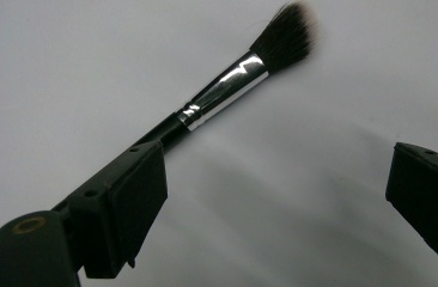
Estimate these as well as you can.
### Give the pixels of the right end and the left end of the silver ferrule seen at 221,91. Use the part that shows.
261,60 and 182,123

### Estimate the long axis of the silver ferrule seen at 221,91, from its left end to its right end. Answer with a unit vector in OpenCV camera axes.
(0.77, -0.63, -0.03)

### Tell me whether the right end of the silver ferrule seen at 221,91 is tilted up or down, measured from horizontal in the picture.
up

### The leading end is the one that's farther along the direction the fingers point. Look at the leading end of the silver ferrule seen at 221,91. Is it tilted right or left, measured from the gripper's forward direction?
right

